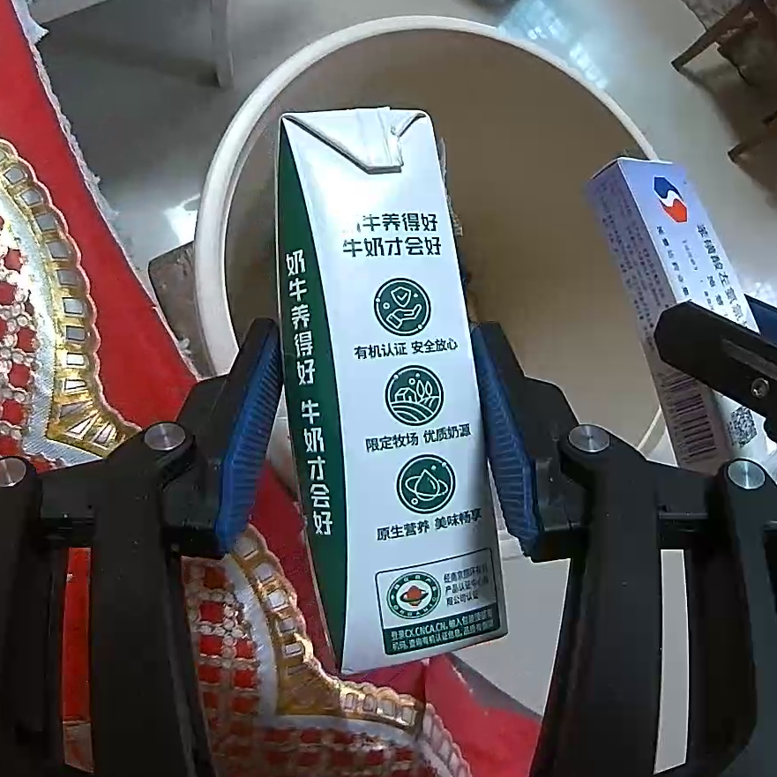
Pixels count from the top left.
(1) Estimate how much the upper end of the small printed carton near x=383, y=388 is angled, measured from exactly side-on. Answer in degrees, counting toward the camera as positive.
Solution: -3
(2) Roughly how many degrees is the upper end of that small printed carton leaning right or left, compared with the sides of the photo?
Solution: 8° left
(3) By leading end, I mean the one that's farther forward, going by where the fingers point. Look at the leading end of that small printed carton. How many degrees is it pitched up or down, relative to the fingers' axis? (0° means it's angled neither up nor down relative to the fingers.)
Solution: 53° up
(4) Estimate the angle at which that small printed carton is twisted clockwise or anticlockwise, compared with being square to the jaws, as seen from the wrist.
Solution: 9° anticlockwise
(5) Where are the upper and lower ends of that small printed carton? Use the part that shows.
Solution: x=347, y=105 and x=421, y=665
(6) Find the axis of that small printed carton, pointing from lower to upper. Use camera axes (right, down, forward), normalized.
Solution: (-0.13, -0.99, 0.04)
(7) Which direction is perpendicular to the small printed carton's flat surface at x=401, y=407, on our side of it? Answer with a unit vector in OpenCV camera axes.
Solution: (0.22, -0.07, -0.97)
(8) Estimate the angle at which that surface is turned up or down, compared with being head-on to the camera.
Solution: 2° up
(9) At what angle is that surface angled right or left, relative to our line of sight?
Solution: 14° right
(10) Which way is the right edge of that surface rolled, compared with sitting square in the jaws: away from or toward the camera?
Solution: Away from the camera
